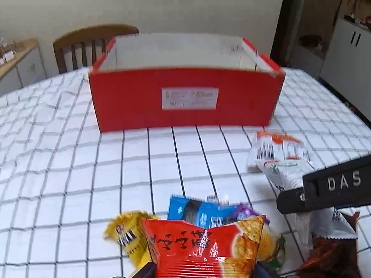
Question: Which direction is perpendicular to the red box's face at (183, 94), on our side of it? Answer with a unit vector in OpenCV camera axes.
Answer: x=0.10, y=0.67, z=-0.73

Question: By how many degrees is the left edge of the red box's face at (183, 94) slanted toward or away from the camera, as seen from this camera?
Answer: Toward by 6°

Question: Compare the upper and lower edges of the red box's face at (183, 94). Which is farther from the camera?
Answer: Lower

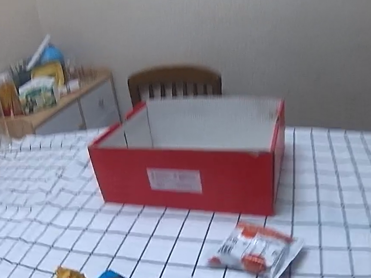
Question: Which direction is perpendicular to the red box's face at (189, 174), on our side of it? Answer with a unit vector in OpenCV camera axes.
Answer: x=-0.31, y=0.49, z=-0.82

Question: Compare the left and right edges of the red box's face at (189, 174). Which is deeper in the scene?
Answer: Left

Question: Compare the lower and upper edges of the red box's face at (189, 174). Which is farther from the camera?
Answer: Lower

